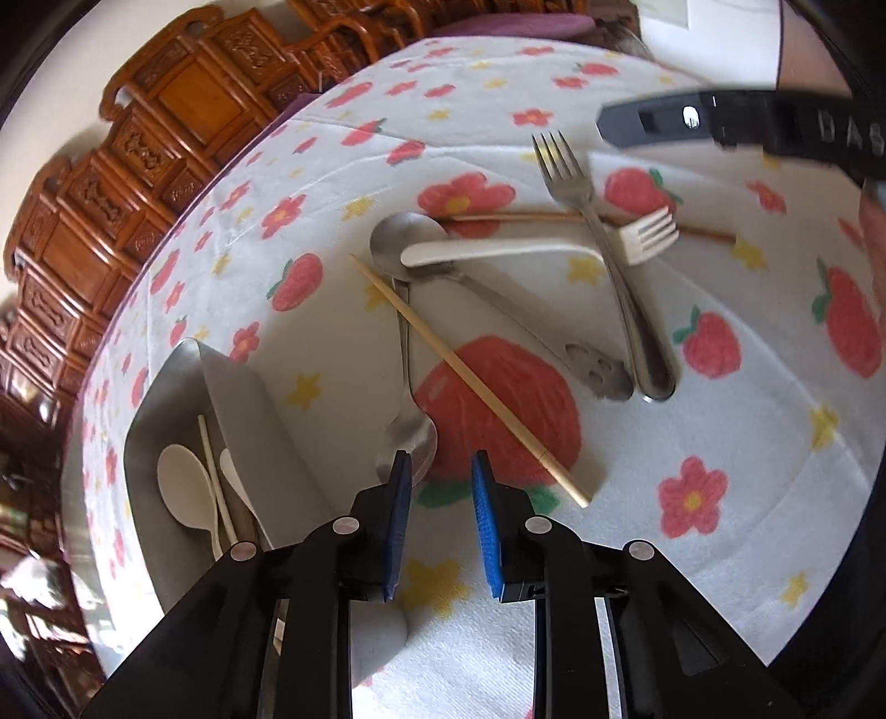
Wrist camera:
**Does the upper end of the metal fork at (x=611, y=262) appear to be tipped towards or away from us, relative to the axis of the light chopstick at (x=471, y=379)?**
Away.

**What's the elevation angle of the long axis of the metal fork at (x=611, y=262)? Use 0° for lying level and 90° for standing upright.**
0 degrees.

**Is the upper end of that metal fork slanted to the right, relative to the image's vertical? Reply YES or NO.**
NO

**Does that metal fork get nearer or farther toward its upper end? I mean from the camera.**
Farther.

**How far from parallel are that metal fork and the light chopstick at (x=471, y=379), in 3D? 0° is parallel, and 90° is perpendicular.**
33 degrees.

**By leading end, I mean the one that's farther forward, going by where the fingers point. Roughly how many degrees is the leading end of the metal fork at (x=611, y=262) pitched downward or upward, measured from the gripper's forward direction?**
Up by 53 degrees.

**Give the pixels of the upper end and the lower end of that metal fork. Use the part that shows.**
(x=539, y=133) and (x=661, y=401)

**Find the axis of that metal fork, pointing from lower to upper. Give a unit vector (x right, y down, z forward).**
[-0.10, -0.90, 0.42]

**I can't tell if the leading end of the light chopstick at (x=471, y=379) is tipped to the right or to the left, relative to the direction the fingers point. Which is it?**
Left.

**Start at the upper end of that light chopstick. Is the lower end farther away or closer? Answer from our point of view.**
Closer.

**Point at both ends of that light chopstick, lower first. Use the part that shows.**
(x=588, y=504) and (x=351, y=255)

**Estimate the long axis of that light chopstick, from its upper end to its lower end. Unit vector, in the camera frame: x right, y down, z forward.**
[0.60, 0.63, -0.49]

